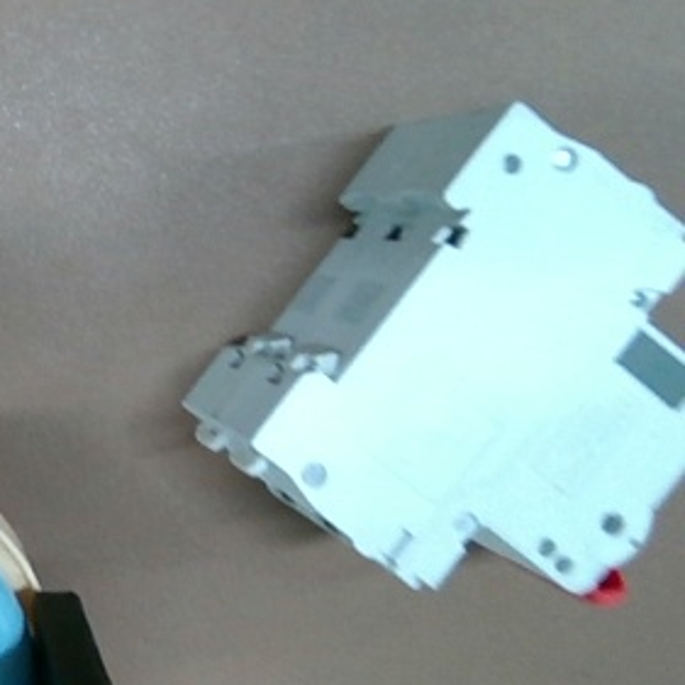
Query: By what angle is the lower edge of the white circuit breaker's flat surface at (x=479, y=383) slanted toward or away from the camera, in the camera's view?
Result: 12° away
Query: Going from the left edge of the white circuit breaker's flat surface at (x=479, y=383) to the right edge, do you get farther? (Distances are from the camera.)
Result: yes
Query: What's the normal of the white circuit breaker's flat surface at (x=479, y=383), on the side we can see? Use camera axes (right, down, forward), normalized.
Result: x=0.47, y=0.13, z=-0.87
